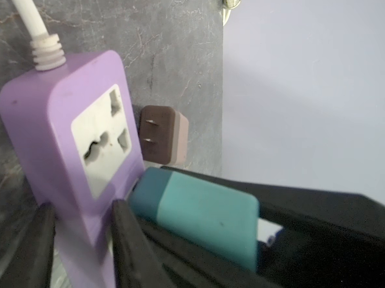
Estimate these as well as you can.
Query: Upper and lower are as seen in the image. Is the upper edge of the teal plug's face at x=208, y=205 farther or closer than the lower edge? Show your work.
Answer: Normal (right, down, forward): [0.05, -0.78, -0.63]
Result: farther
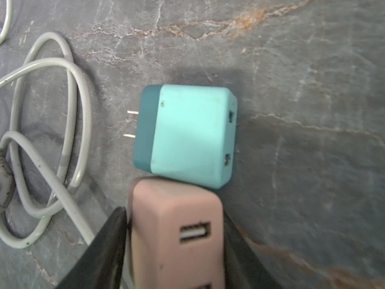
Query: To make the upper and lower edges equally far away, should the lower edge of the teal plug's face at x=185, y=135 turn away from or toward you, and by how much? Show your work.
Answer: Normal (right, down, forward): [-0.34, 0.00, -0.94]
Result: turn it 2° away from me
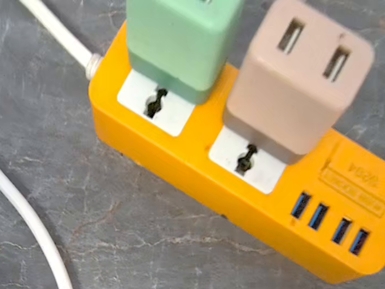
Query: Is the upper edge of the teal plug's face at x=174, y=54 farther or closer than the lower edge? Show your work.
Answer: Normal (right, down, forward): [-0.46, 0.78, -0.43]
Result: closer
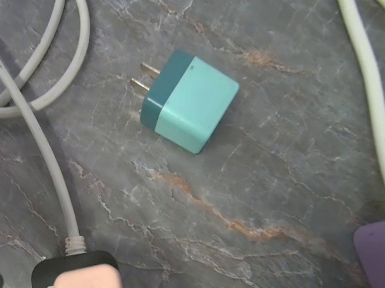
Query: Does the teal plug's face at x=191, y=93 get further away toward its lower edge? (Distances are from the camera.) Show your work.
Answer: Normal (right, down, forward): [0.28, -0.40, -0.87]
Result: no
